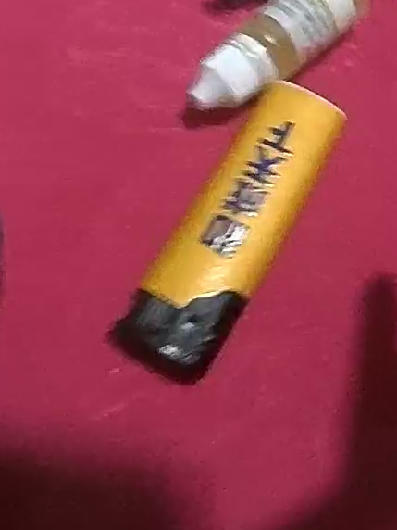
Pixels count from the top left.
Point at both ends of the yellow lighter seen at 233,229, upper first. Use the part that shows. 312,92 and 151,362
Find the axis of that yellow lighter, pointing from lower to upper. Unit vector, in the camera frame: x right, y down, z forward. [0.51, -0.84, 0.19]
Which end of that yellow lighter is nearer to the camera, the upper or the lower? Lower
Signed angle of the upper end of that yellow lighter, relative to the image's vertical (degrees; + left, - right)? -31
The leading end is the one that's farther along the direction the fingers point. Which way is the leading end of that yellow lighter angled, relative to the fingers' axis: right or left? Right
